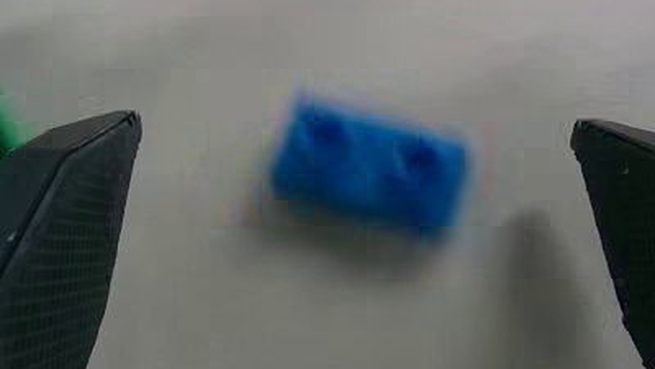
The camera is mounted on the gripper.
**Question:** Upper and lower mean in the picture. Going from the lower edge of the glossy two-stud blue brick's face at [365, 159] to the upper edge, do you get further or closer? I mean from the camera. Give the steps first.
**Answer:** Normal (right, down, forward): [-0.03, -0.18, -0.98]
Result: Further.

